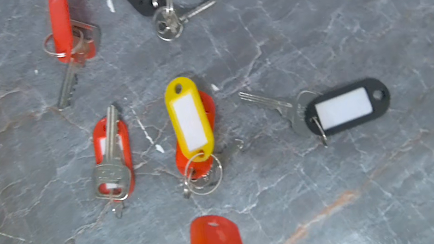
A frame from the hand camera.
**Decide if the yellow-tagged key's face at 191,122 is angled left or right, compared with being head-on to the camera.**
left

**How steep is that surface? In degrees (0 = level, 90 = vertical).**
14°

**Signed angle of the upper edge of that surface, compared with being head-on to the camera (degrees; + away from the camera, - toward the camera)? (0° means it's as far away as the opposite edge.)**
3

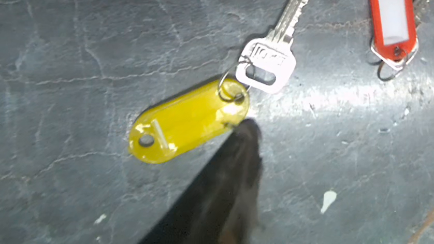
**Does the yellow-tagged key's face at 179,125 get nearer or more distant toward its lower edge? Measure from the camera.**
more distant

